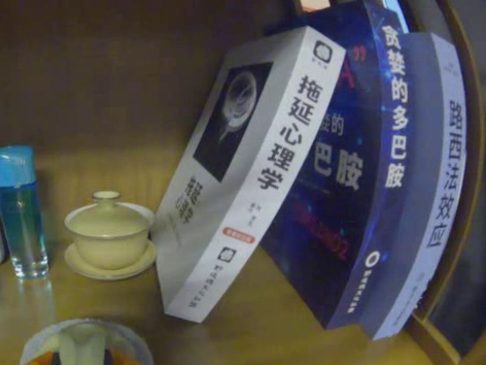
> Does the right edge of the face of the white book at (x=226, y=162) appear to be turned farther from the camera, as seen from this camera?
No
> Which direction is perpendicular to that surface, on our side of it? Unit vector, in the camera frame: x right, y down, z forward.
[-0.83, -0.35, -0.43]
